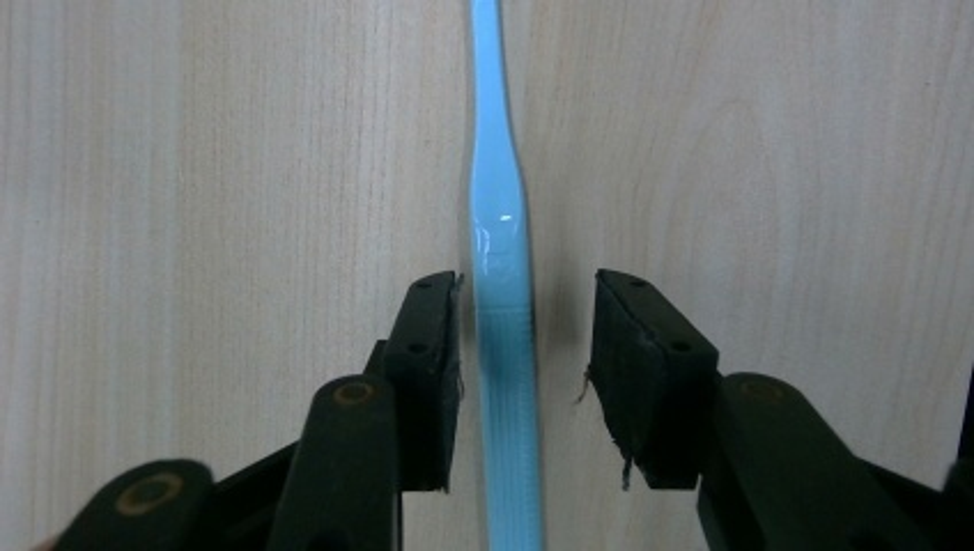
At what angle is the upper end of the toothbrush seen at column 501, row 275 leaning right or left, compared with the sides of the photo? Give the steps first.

Ends: upper column 484, row 0; lower column 517, row 550
Result: 3 degrees left

